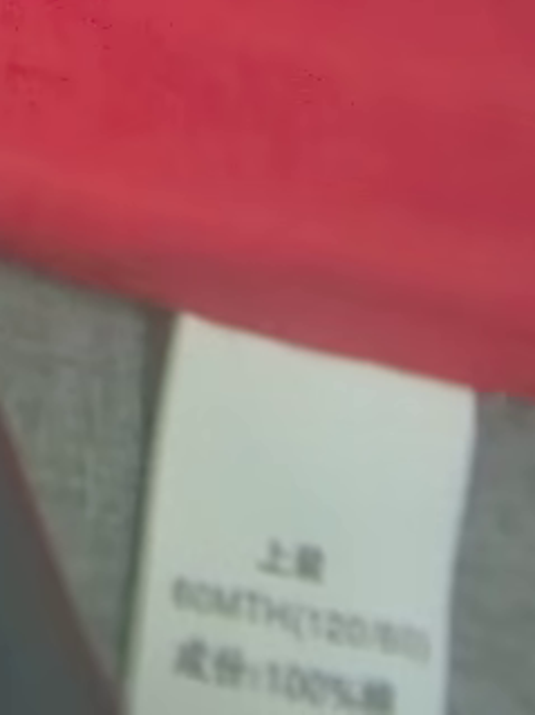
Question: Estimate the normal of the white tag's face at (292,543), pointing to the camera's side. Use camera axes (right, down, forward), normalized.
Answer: [0.50, -0.15, -0.85]

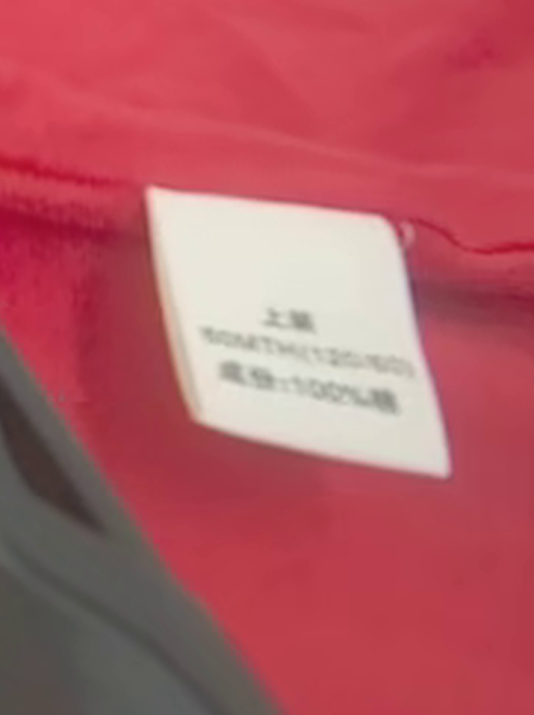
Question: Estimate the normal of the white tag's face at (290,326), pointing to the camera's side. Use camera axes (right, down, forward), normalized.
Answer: [0.44, -0.63, -0.64]

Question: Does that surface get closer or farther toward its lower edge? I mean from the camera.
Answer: closer

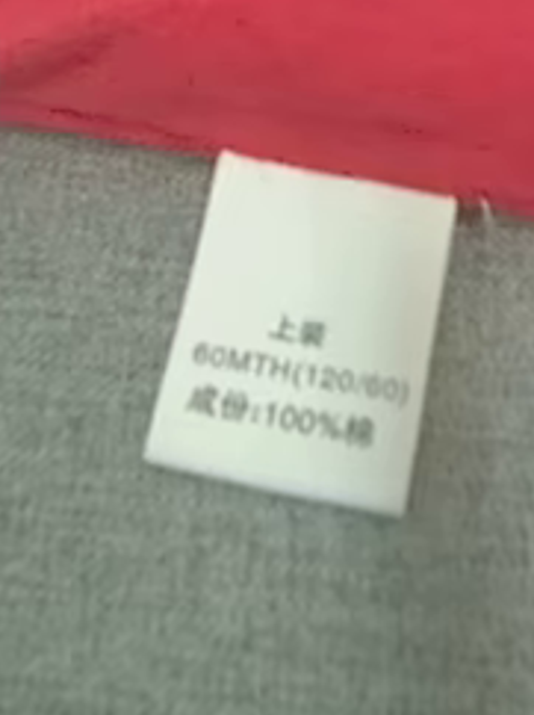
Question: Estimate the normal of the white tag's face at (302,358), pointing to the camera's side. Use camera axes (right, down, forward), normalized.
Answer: [0.07, -0.37, -0.93]

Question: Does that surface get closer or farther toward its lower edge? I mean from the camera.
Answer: closer

